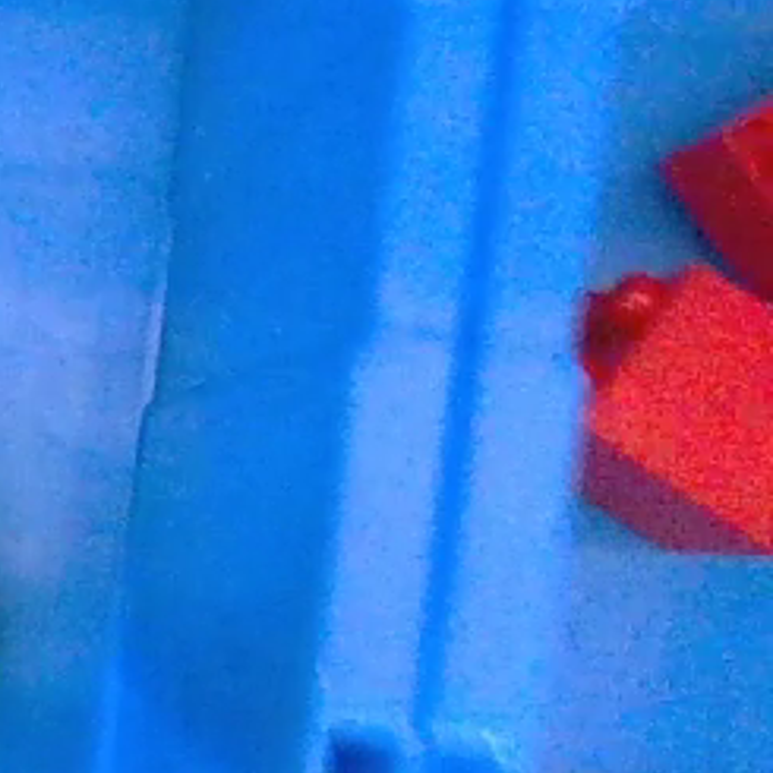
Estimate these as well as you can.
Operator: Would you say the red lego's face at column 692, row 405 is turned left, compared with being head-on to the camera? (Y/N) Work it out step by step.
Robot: Normal (right, down, forward): x=0.36, y=-0.09, z=-0.93
Result: N
